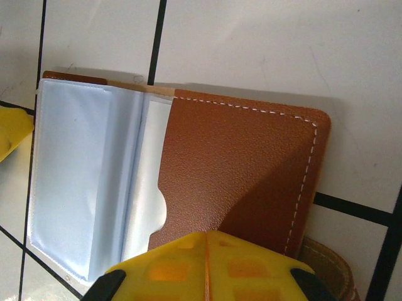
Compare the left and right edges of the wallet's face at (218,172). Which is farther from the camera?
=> left
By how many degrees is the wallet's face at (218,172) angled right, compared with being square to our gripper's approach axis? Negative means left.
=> -35
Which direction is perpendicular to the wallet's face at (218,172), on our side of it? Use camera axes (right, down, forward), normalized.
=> [-0.54, 0.04, -0.84]
